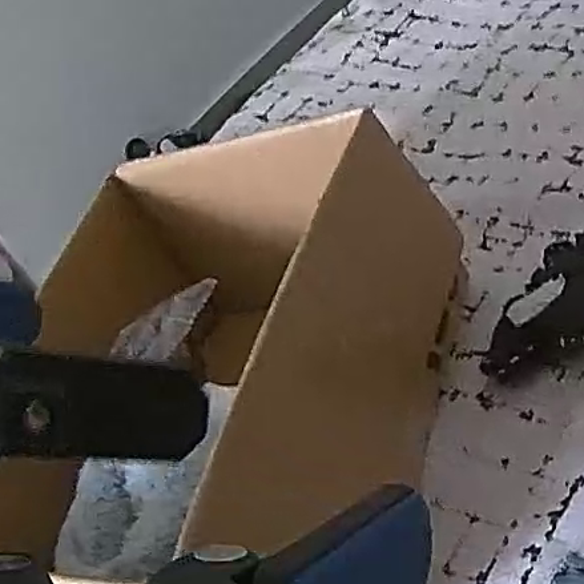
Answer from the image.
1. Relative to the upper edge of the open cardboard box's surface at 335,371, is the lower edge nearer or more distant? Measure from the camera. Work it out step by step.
Normal (right, down, forward): [0.76, -0.12, -0.64]
Result: nearer
